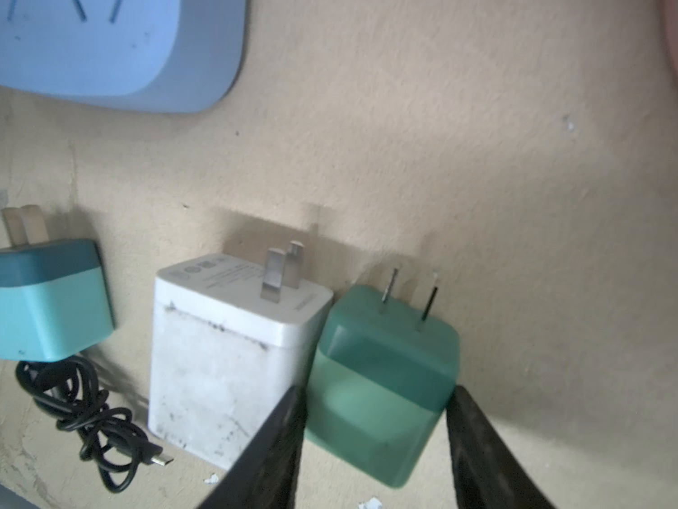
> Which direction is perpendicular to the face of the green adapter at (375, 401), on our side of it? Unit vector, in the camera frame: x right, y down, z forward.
(-0.29, 0.19, -0.94)
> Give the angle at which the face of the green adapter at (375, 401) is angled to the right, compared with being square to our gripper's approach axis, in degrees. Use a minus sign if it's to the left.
-11
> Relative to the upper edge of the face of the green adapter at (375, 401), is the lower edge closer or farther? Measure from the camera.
farther
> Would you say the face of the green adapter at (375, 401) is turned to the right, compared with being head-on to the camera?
no
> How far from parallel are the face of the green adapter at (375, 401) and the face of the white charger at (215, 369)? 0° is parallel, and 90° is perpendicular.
4°
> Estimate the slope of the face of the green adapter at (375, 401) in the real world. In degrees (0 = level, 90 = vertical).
5°
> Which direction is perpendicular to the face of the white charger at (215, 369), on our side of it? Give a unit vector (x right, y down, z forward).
(-0.35, 0.22, -0.91)
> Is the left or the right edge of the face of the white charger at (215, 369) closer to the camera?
the right edge
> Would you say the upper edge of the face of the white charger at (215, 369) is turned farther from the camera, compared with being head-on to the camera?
no
